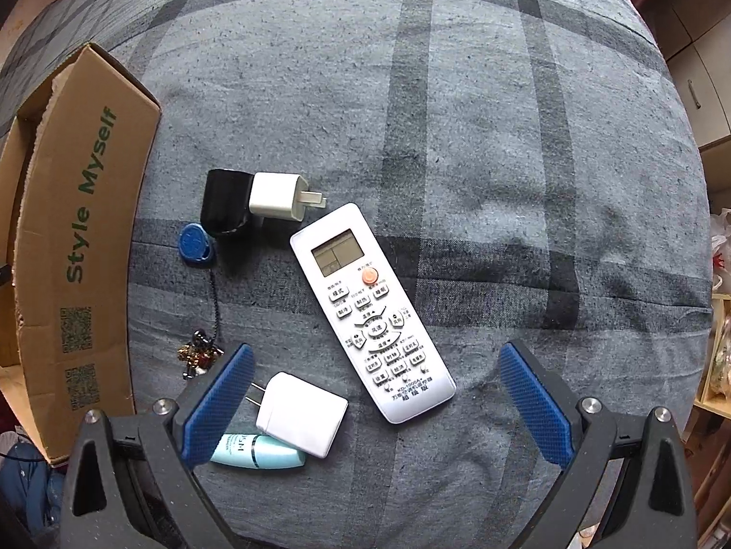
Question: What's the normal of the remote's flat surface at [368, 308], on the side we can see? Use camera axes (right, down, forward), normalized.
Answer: x=-0.10, y=-0.08, z=-0.99

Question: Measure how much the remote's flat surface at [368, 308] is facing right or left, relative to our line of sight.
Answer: left by 5 degrees

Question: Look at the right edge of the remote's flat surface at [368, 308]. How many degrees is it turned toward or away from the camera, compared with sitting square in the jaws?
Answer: toward by 3 degrees

